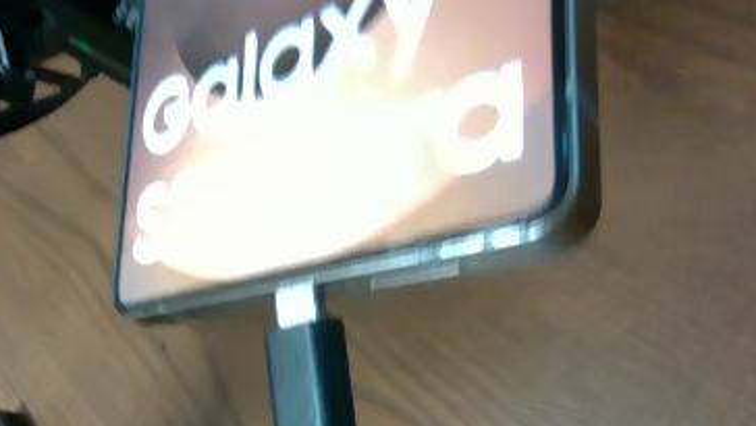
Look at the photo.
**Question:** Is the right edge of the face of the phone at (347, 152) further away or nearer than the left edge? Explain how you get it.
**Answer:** Normal (right, down, forward): x=-0.55, y=-0.33, z=-0.77
Result: nearer

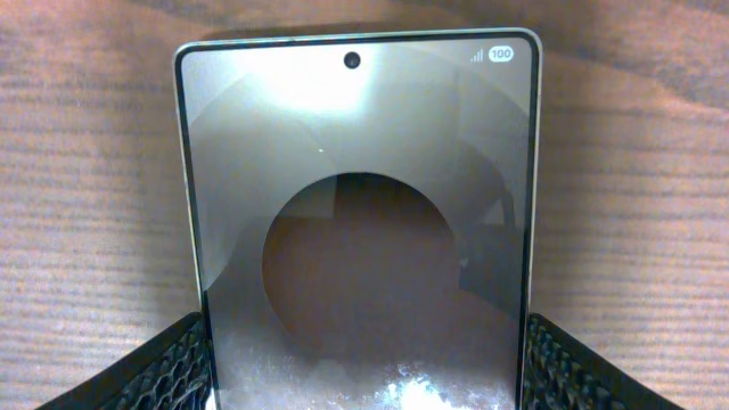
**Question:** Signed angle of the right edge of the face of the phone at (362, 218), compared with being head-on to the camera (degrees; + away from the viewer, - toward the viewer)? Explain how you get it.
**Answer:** Normal (right, down, forward): x=-0.04, y=0.20, z=-0.98
Result: -3

